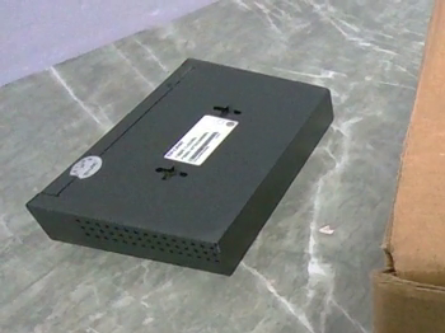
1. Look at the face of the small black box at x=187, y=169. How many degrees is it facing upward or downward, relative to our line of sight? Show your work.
Normal (right, down, forward): [-0.20, -0.77, -0.61]
Result: upward by 51 degrees
